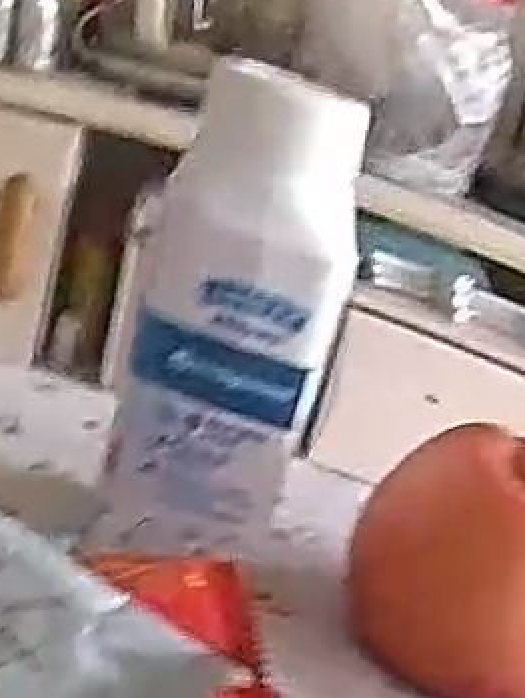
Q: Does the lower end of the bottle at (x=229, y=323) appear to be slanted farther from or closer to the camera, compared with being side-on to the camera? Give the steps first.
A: Ends: lower (x=160, y=579); upper (x=283, y=66)
Axis, upper to lower (right, down, forward): x=-0.29, y=0.94, z=0.18
Result: farther
